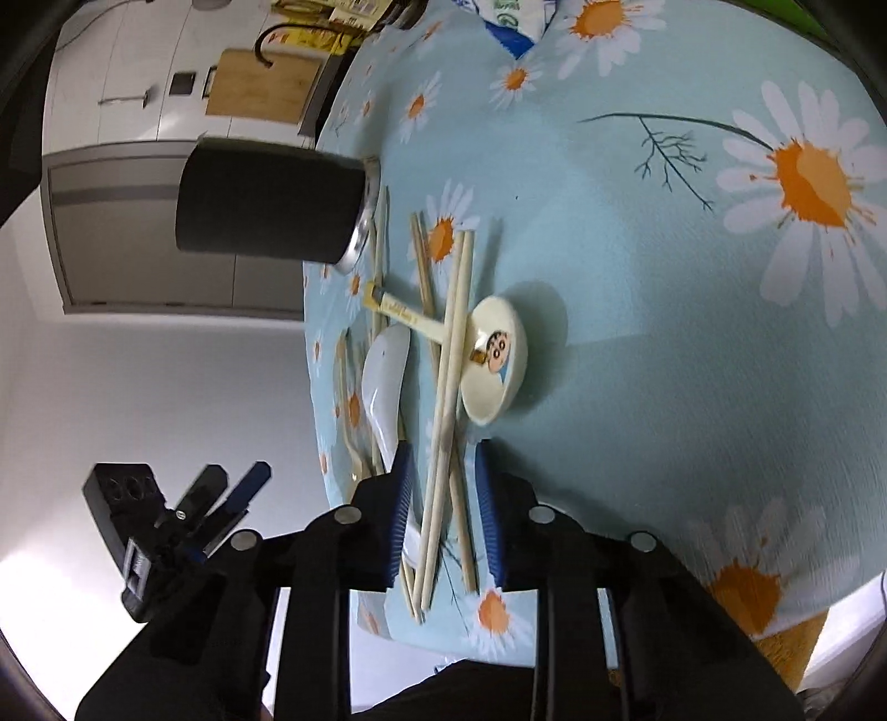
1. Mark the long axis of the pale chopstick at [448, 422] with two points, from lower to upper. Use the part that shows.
[424, 611] and [468, 230]
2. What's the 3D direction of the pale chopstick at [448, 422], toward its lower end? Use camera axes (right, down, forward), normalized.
[-0.10, 0.98, 0.18]
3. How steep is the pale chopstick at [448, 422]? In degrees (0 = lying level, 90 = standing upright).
3 degrees.
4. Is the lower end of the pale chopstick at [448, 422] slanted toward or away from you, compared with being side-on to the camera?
Away from me.
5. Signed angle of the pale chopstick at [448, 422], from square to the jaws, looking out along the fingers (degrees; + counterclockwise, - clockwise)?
-6
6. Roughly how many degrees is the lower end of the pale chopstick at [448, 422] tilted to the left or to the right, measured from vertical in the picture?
7 degrees to the left.
